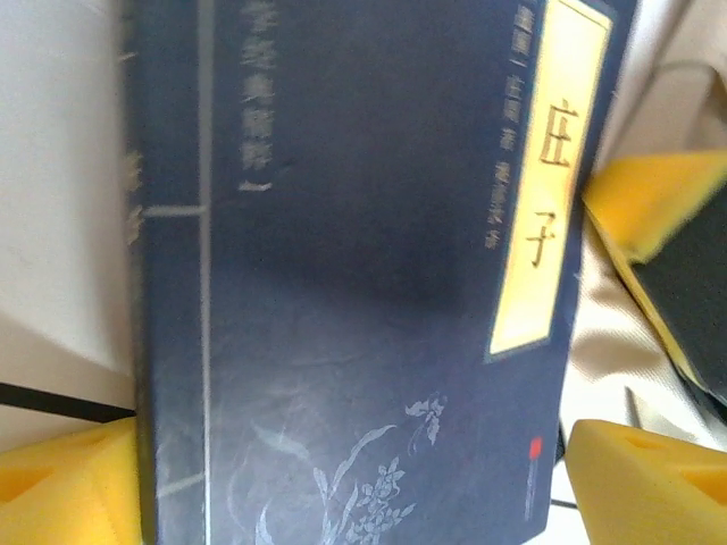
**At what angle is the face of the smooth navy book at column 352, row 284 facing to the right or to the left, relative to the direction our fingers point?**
34° right

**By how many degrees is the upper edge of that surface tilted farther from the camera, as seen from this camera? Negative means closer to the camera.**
-16

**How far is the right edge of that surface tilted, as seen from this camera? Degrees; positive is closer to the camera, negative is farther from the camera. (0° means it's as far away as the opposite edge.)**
-33

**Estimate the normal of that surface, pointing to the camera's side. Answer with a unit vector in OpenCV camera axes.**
[0.54, 0.21, -0.81]

